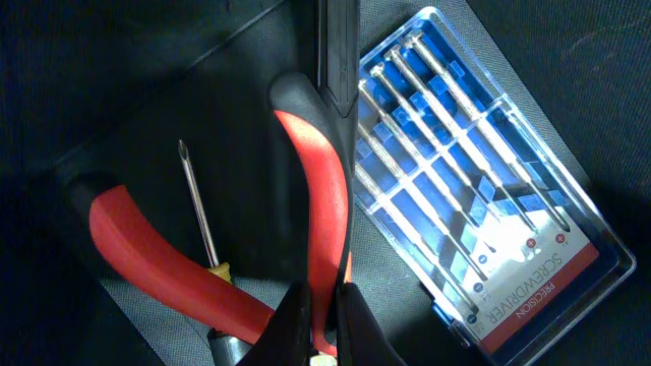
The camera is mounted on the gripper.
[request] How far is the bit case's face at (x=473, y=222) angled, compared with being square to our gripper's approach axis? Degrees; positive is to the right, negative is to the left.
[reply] 6
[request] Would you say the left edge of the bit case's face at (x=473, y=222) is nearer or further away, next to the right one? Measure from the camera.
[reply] nearer
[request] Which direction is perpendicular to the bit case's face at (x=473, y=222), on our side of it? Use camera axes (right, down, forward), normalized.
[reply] x=0.10, y=0.03, z=-0.99
